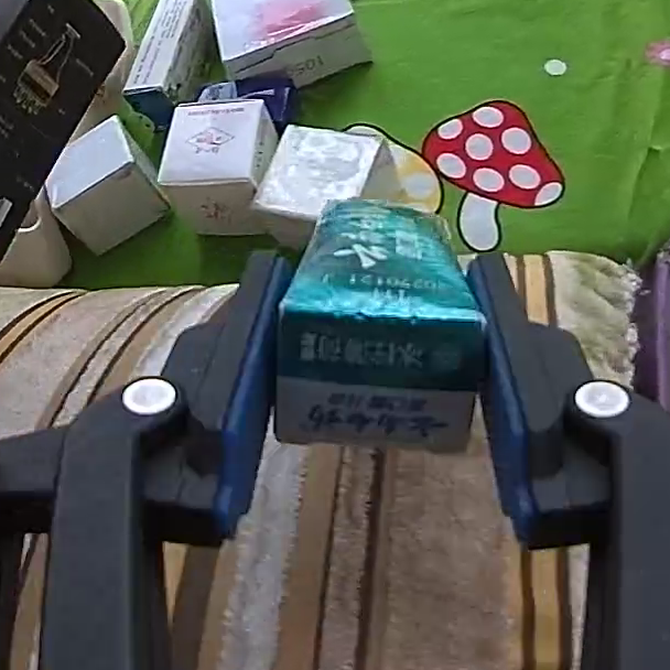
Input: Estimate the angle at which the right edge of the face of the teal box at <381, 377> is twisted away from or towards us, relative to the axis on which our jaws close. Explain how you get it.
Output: Normal (right, down, forward): [-0.06, 0.42, -0.90]
Line between the fingertips: [1.00, 0.01, -0.06]
Result: 0 degrees
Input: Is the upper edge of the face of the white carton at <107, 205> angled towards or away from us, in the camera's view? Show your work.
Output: Normal (right, down, forward): [0.49, 0.73, -0.48]
Result: Towards us
